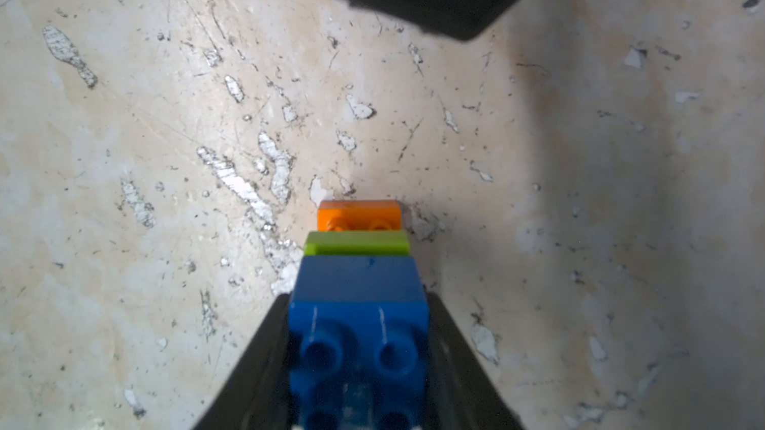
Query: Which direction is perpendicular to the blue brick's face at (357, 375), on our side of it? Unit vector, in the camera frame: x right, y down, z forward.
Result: (0.15, 0.20, -0.97)
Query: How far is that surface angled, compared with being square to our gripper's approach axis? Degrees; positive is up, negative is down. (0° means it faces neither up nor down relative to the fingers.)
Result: 29
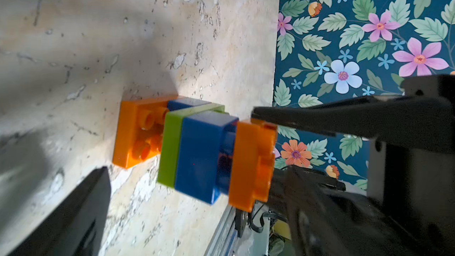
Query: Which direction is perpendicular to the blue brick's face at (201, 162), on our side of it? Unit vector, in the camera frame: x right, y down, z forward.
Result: (-0.25, 0.18, -0.95)
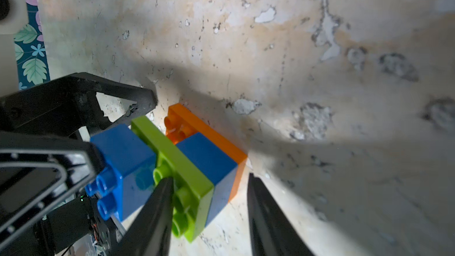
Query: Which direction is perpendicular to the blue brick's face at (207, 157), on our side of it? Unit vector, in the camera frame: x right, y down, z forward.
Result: (0.24, -0.75, -0.62)
